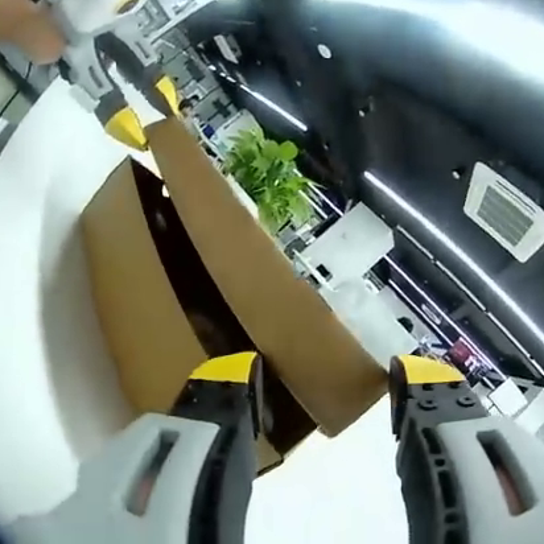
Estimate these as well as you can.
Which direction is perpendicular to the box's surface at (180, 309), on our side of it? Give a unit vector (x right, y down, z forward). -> (-0.45, -0.21, -0.87)
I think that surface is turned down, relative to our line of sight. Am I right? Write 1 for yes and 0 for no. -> 0
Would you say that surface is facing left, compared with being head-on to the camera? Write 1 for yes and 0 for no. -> 1
